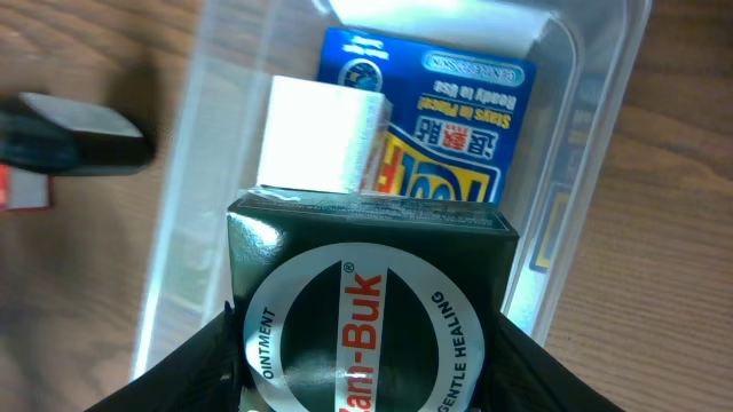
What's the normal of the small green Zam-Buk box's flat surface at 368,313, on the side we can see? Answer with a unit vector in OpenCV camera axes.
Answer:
x=-0.11, y=0.28, z=-0.96
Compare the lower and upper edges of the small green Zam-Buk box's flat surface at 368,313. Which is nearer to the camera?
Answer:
upper
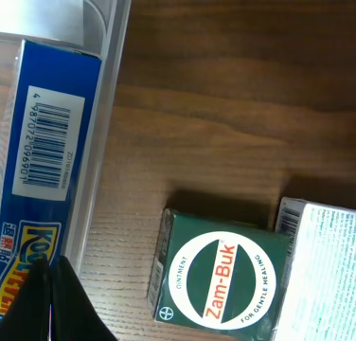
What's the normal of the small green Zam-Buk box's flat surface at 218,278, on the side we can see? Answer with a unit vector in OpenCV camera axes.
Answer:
x=0.25, y=0.04, z=-0.97
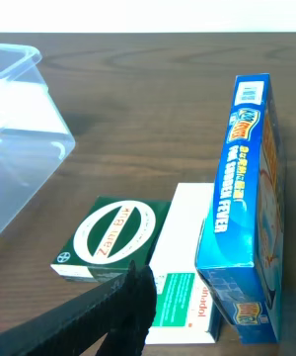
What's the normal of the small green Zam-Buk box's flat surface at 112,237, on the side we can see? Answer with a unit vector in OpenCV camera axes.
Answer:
x=-0.29, y=-0.69, z=-0.67
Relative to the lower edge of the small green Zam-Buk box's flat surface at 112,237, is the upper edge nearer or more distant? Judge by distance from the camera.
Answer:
more distant
